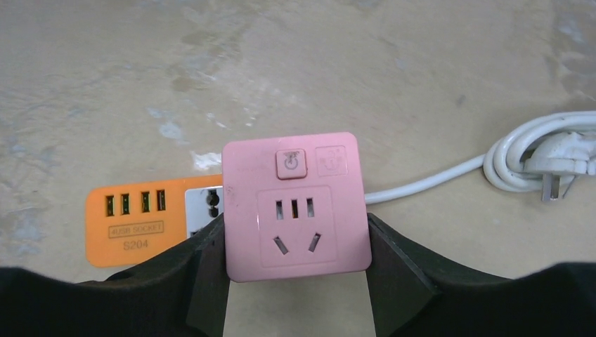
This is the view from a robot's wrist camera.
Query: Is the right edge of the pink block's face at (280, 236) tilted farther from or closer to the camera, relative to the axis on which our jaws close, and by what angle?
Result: farther by 1°
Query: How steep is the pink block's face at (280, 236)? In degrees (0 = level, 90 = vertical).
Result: 1°
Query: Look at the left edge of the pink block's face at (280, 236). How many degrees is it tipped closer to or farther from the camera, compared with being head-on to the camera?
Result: farther by 3°
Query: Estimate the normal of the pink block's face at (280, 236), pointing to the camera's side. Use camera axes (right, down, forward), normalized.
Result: x=0.01, y=-0.18, z=-0.98
